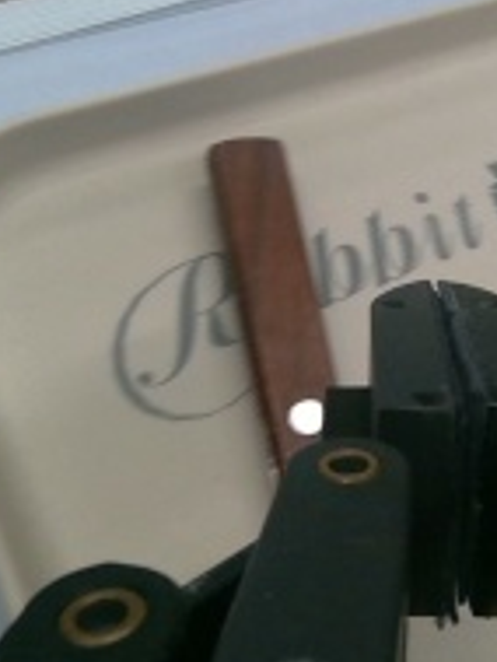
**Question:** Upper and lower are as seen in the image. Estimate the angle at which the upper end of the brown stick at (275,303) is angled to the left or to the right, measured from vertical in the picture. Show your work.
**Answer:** Ends: upper (247,137); lower (302,464)
Result: 9 degrees left

